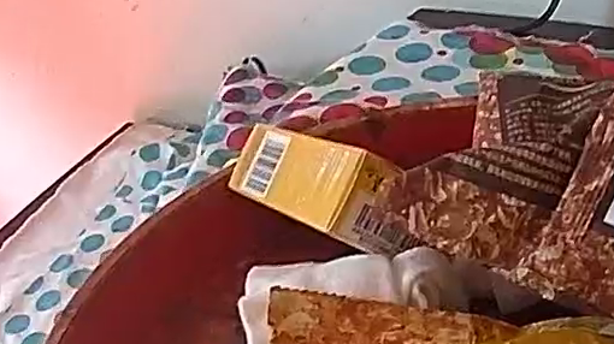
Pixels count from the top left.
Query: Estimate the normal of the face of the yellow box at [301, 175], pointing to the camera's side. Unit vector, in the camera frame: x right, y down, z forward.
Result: (-0.80, -0.30, -0.52)
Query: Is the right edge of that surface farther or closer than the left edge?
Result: Closer.
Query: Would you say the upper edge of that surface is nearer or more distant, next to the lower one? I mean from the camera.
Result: More distant.
